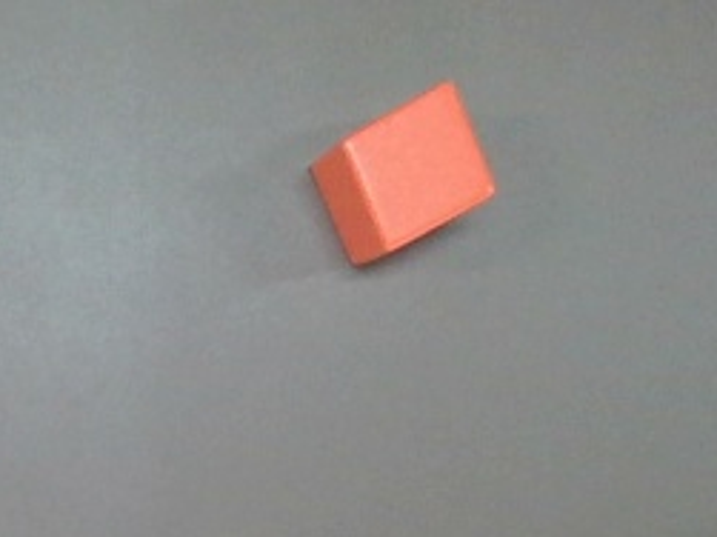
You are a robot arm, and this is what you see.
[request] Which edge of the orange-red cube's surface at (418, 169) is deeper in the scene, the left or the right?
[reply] right
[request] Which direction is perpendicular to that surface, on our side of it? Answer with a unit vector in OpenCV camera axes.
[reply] x=0.30, y=-0.05, z=-0.95
